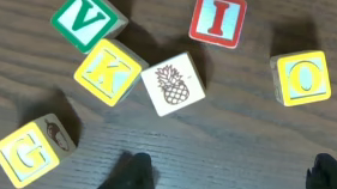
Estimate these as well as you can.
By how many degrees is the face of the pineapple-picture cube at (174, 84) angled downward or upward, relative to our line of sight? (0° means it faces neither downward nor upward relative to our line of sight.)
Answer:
7° down
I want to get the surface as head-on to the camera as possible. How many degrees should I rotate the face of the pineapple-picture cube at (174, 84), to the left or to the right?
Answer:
Turn it 5° right
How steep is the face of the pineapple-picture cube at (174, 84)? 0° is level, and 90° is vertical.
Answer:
1°
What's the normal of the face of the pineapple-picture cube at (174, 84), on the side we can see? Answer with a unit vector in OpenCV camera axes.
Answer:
x=-0.10, y=0.14, z=-0.99
